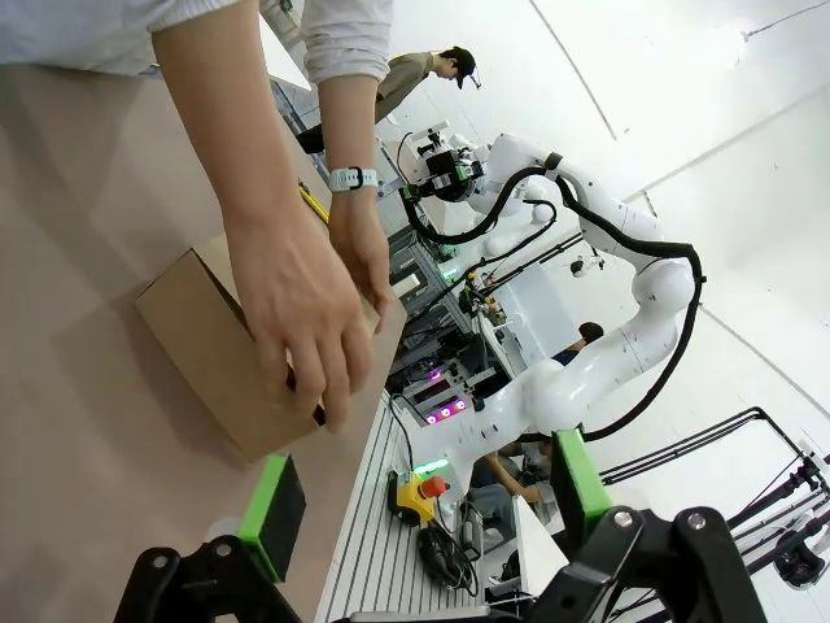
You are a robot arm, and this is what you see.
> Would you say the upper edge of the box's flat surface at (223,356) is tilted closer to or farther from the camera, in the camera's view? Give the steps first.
Normal (right, down, forward): (-0.08, 0.34, -0.94)
Result: closer
